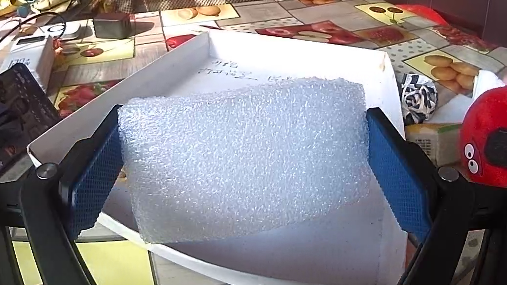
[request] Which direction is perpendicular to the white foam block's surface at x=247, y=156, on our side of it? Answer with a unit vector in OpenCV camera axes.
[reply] (0.13, 0.17, -0.98)
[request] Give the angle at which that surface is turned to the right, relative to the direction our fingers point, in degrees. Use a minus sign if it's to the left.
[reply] 6
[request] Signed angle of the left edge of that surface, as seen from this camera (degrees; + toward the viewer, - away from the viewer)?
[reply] 7
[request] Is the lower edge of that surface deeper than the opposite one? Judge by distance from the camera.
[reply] Yes
